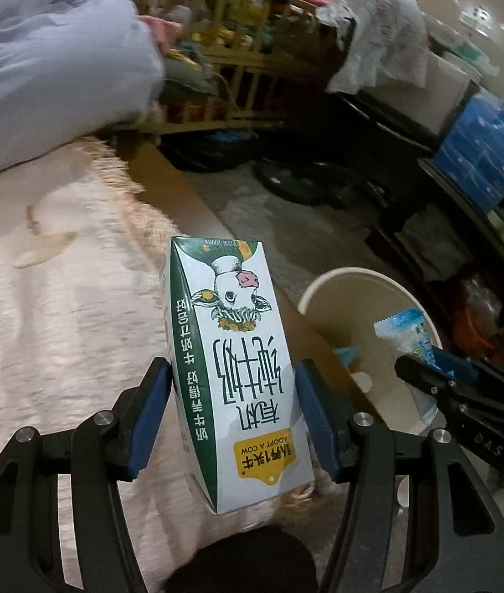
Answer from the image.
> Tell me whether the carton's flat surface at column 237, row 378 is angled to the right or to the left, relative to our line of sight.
right
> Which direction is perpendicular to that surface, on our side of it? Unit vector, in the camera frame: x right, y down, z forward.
(0.35, -0.34, -0.87)
